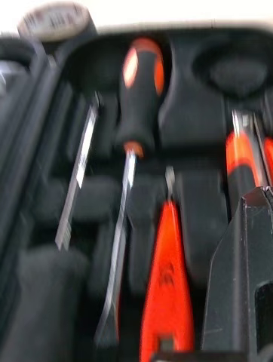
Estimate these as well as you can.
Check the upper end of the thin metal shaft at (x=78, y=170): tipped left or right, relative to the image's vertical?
right
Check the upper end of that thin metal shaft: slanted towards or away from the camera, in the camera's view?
away
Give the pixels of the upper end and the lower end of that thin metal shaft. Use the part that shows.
(x=98, y=94) and (x=58, y=249)
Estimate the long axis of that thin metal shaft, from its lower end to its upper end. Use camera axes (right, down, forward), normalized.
(0.08, -0.81, 0.59)
